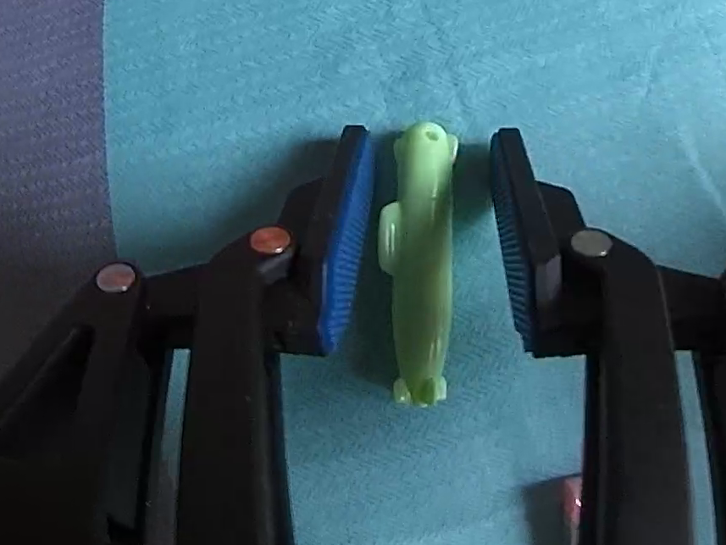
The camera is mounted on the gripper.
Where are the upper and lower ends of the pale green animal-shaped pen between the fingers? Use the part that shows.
424,123 and 419,405
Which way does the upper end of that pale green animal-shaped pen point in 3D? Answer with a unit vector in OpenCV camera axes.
[0.05, -1.00, -0.03]
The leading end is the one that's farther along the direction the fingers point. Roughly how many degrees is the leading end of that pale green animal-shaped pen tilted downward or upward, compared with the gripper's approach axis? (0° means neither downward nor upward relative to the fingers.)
Up by 47°.
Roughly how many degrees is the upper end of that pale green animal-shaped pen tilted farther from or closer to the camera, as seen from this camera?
Closer by 1°.
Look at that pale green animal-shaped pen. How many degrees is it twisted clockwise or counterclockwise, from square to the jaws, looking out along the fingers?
CW by 1°.
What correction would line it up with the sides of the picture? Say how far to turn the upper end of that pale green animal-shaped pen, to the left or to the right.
Turn it left by 1°.
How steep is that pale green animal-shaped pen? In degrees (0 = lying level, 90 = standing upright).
2°.
